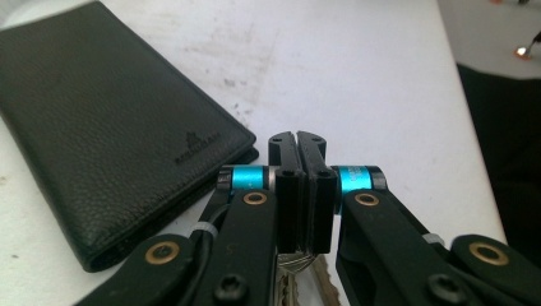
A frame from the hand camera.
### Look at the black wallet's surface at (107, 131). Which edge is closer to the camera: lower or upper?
lower

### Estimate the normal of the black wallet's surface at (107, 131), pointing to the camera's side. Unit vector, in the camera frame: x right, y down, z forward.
(0.05, -0.57, -0.82)

